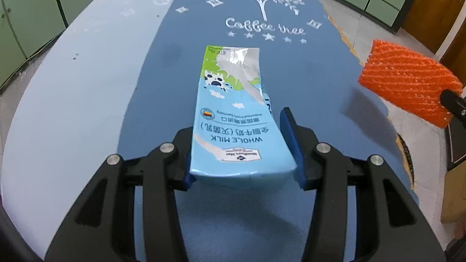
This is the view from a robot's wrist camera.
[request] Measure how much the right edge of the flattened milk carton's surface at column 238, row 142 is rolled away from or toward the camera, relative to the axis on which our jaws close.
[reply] 6° away.
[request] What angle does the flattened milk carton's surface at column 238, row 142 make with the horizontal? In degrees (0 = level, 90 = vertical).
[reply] 18°.
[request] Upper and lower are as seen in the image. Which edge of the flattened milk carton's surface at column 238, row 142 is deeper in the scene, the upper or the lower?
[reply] Upper.
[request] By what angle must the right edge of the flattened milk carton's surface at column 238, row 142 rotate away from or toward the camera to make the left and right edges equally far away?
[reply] Turn it 6° toward the camera.
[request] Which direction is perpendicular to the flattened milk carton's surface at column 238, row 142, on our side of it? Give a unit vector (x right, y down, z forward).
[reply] x=0.07, y=-0.68, z=-0.73
